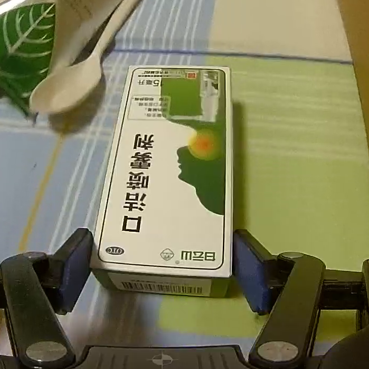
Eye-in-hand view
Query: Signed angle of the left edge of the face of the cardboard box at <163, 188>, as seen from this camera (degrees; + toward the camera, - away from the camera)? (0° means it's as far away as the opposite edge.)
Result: -4
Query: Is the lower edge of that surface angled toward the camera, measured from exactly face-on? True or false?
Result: True.
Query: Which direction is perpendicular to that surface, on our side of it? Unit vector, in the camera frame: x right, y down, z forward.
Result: (-0.02, -0.47, -0.88)
